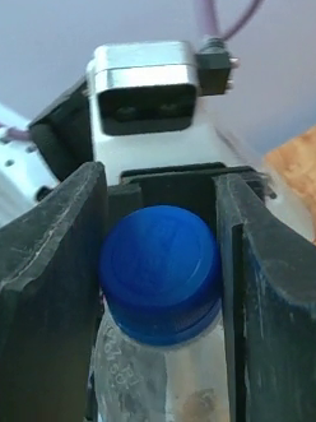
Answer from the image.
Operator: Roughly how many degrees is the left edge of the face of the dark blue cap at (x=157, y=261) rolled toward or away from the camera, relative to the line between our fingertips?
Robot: Away by 5°.
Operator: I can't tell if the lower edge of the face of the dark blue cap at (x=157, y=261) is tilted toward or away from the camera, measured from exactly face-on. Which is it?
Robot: Toward.
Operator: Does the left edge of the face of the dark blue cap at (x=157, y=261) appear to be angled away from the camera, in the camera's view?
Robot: Yes.
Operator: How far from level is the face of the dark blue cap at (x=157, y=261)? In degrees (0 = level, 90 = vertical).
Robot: 34°.
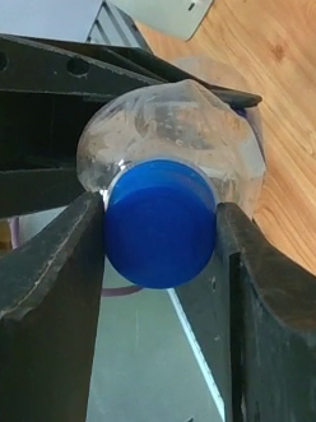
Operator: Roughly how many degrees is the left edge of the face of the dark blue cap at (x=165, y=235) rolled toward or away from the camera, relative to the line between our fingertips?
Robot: Toward by 3°.
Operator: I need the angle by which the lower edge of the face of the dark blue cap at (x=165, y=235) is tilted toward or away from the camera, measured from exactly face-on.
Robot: Away by 17°.
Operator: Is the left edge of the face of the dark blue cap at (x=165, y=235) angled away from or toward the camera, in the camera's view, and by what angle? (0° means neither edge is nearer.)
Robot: Toward by 1°.
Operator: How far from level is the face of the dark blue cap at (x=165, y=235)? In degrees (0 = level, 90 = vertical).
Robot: 62°.
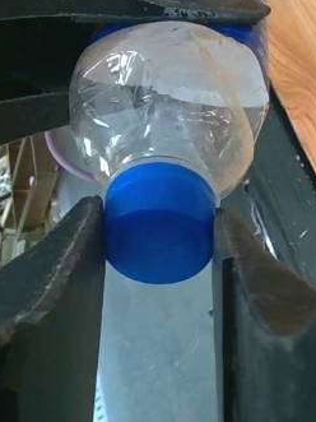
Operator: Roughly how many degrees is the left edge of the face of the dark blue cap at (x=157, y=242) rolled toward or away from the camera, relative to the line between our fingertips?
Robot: Toward by 1°.
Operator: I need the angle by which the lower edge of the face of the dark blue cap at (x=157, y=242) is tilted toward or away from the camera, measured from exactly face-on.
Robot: Away by 33°.
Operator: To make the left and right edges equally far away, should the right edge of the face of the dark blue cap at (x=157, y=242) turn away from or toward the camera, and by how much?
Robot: Turn it away from the camera by 2°.
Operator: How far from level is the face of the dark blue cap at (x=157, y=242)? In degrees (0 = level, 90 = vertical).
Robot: 66°.
